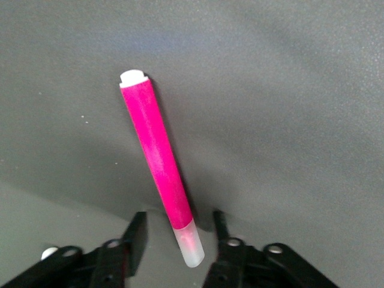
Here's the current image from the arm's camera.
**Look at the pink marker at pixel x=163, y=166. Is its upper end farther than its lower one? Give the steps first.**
Ends: upper x=130, y=70; lower x=198, y=265
Axis, lower to upper (right, down, forward): x=-0.25, y=-0.89, z=-0.38
Result: no

